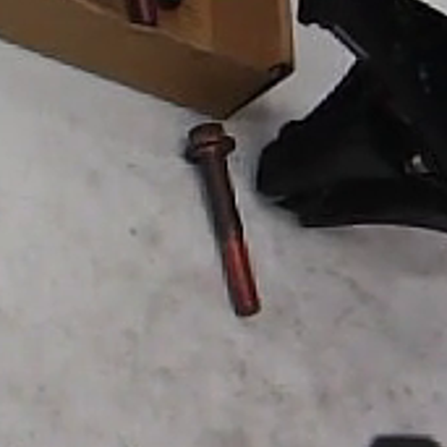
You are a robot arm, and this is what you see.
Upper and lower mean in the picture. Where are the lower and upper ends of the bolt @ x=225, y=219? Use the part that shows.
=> x=249, y=316 and x=202, y=124
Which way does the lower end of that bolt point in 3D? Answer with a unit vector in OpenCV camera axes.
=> [0.22, 0.92, -0.32]
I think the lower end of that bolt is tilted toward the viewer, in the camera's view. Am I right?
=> Yes
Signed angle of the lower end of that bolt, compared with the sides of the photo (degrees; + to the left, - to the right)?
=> -14
